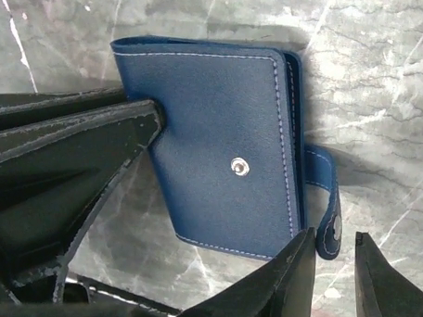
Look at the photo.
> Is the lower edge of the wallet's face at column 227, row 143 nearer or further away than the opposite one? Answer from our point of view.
Further away.
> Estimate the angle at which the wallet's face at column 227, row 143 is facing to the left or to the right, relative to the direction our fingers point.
16° to the left.
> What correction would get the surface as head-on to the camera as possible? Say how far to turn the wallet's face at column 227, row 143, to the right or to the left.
Turn it 34° to the right.
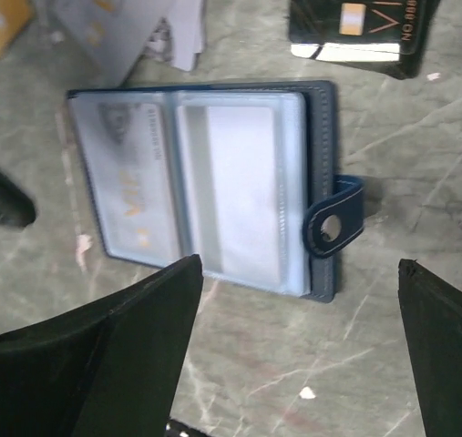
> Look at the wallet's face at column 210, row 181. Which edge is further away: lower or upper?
The lower edge.
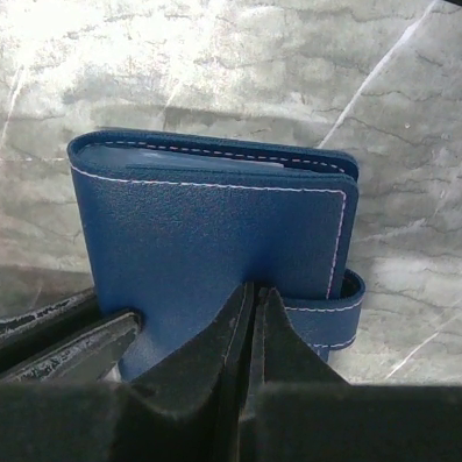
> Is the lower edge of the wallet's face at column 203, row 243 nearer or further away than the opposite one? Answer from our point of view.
Further away.
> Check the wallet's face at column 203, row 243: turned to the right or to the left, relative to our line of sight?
To the left.
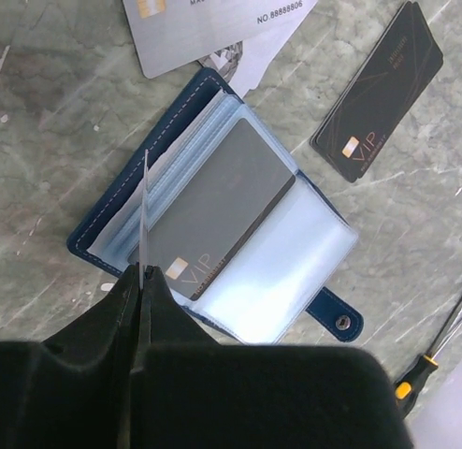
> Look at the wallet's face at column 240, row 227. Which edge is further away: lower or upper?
The lower edge.
